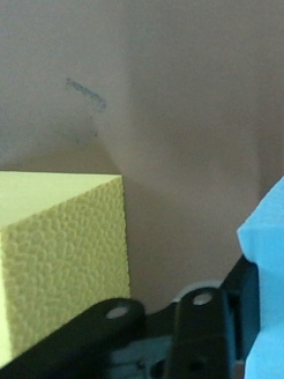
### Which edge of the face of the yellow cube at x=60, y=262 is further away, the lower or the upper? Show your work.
Normal (right, down, forward): [0.85, 0.09, -0.52]
Result: Lower

